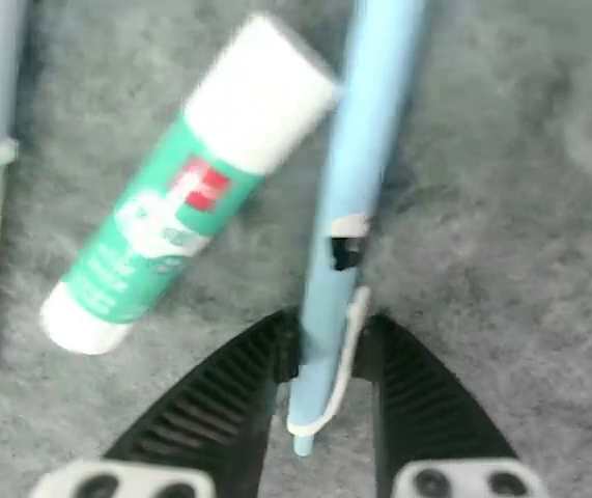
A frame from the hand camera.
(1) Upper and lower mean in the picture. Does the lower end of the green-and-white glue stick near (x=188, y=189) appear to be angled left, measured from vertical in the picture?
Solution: yes
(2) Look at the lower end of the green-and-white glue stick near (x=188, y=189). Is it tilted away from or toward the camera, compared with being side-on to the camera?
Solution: away
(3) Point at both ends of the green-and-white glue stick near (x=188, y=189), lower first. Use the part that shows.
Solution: (x=59, y=344) and (x=306, y=46)
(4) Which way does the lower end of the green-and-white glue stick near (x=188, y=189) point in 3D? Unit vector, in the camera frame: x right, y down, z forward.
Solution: [-0.64, 0.62, 0.45]
